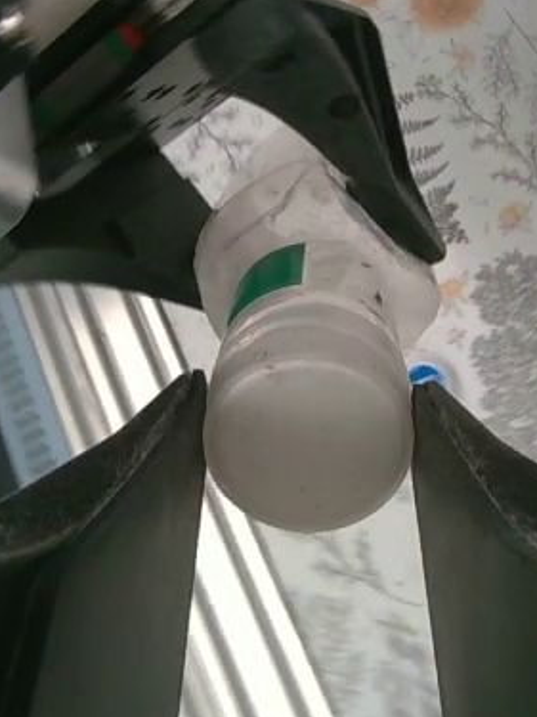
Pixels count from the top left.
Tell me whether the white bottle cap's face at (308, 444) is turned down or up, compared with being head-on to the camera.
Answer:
Down.
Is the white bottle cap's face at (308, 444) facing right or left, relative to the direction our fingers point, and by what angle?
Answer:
Right by 1°.
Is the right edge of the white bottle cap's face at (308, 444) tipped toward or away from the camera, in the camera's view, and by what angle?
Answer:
0°.
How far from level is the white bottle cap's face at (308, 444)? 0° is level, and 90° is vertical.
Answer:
33°.
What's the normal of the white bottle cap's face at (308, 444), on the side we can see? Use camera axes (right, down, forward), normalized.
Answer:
(-0.06, 0.39, -0.92)
